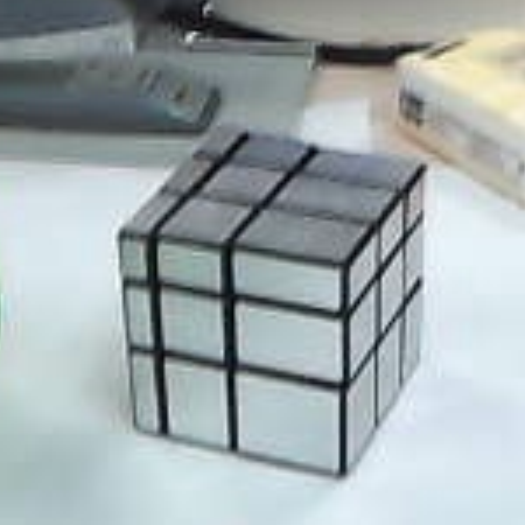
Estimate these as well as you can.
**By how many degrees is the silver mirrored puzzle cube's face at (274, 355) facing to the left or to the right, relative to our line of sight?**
left by 27 degrees

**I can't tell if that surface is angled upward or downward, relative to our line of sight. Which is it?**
down

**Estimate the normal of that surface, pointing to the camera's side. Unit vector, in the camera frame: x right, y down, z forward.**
x=-0.40, y=0.45, z=-0.80

